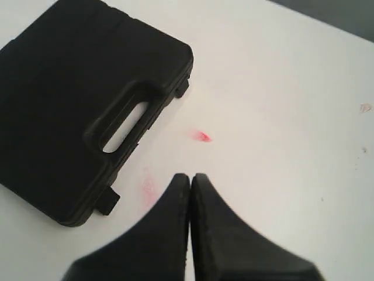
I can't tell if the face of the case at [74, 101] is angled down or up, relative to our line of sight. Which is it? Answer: up
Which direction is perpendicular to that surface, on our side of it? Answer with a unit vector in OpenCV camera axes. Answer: [0.06, -0.39, -0.92]
